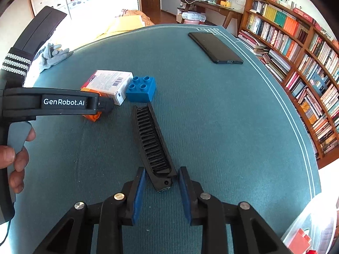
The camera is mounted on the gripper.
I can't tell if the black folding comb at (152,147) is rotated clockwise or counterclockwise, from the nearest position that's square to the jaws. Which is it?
CCW
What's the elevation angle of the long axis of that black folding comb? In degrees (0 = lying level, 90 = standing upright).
2 deg
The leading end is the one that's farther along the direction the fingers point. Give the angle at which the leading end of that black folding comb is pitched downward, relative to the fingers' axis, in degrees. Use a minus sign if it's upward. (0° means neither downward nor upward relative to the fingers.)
-49
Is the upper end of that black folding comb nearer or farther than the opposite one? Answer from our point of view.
Farther
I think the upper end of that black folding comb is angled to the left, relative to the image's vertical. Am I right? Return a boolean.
True
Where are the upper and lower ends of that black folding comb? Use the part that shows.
(140,104) and (165,189)
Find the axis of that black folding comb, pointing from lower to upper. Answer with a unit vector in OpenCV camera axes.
[-0.32, -0.82, 0.47]
